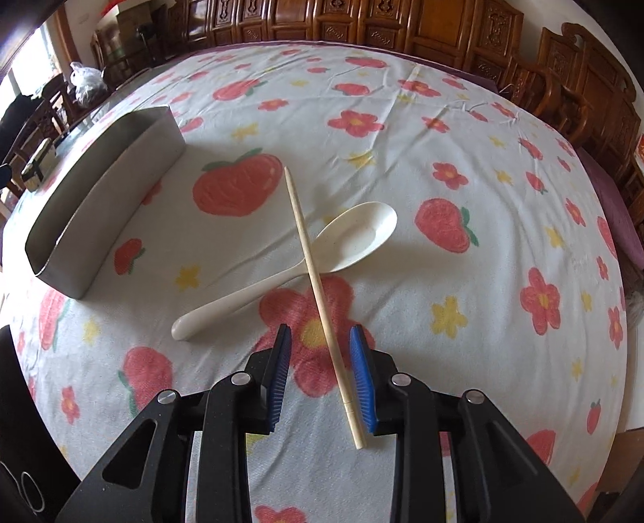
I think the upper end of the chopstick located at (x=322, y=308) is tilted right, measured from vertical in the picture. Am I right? no
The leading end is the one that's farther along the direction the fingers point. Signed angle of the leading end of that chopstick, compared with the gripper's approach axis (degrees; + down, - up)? -50
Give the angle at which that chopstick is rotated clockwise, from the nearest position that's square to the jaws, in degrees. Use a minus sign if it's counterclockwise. -18
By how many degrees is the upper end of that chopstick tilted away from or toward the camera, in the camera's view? 23° away
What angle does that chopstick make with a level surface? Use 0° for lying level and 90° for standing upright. 0°
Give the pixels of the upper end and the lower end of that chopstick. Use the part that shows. (x=285, y=166) and (x=361, y=448)
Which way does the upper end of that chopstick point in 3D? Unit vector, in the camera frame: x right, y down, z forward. (-0.25, -0.86, 0.45)
